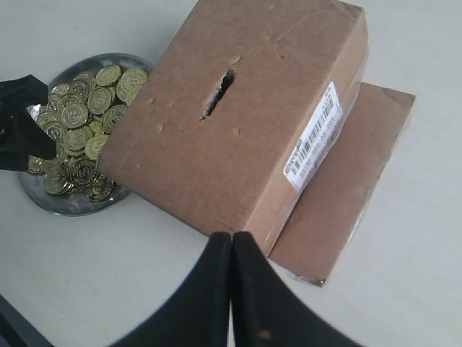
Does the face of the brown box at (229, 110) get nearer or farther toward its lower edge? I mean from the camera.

nearer

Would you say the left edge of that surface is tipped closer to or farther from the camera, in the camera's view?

farther

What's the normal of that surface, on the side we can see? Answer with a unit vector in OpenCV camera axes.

(-0.26, -0.31, -0.91)

